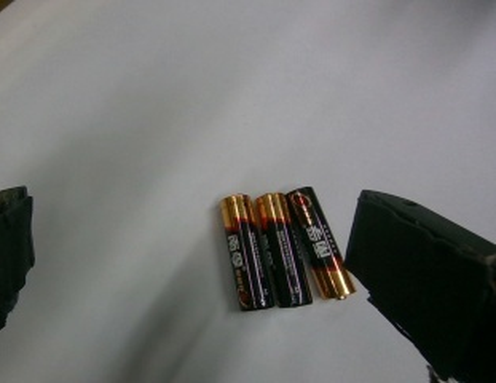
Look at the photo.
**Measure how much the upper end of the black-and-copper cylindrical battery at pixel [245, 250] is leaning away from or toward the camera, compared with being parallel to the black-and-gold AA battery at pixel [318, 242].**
4° away

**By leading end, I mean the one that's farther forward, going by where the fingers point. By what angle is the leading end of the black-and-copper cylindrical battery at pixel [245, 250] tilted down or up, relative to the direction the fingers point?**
54° up

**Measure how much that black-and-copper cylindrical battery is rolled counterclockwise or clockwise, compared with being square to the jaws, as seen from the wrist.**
9° counterclockwise

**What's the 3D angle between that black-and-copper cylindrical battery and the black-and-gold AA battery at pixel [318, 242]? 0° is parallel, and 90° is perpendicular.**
6°

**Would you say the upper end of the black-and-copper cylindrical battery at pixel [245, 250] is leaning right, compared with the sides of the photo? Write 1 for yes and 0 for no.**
0

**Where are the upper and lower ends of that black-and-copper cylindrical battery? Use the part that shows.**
[233, 195] and [257, 308]

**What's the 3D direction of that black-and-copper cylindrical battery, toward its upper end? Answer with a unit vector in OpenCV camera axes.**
[-0.21, -0.94, 0.27]

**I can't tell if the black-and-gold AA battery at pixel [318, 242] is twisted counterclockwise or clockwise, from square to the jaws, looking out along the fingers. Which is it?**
counterclockwise

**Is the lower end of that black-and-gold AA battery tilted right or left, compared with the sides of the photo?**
right

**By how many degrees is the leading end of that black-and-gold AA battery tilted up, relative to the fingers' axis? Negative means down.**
56

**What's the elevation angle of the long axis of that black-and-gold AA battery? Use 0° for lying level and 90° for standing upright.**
2°

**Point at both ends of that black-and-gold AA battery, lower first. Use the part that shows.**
[339, 299] and [299, 188]

